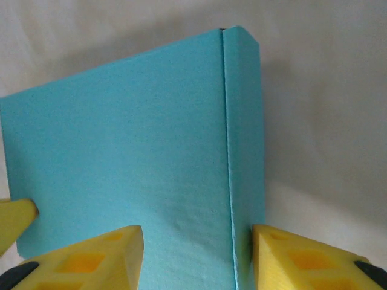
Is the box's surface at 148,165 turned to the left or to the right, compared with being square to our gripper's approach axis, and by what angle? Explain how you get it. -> Normal (right, down, forward): (-0.54, 0.10, -0.84)
Fingers: (0.00, -0.43, 0.91)
Result: to the left by 34 degrees
